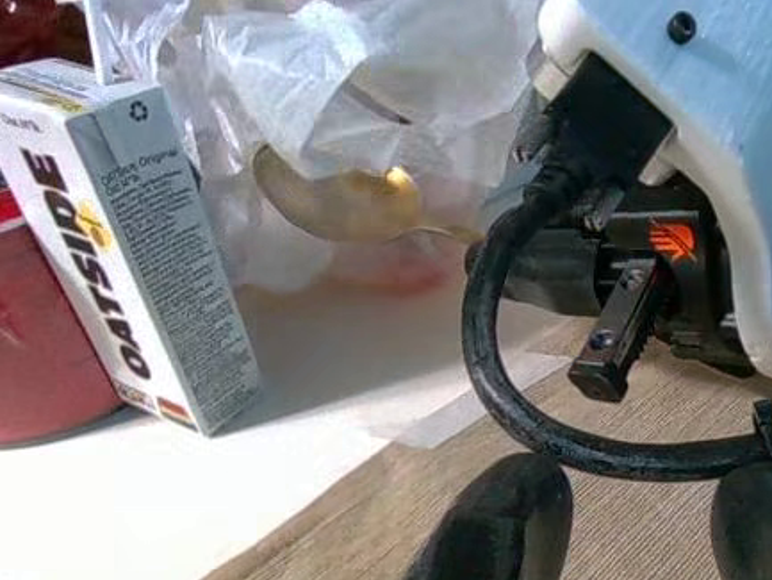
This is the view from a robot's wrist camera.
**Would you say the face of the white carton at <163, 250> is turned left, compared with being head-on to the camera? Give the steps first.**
Normal (right, down, forward): (0.74, 0.27, -0.62)
Result: no

